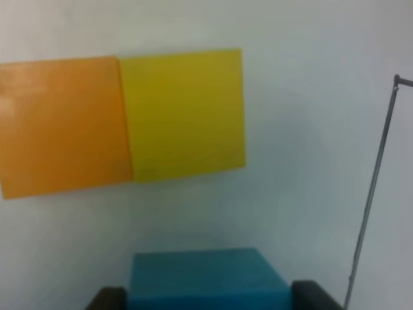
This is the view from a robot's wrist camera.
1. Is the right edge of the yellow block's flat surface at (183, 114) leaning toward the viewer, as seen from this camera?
No
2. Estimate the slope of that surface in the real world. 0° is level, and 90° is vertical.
2 degrees
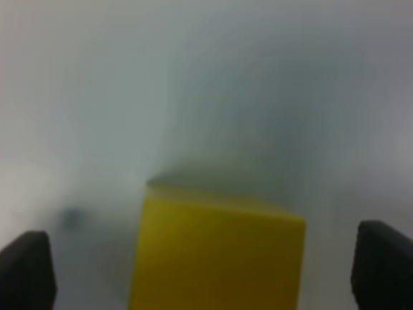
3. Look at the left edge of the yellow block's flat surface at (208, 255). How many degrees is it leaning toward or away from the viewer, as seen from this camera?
Toward the viewer by 9 degrees
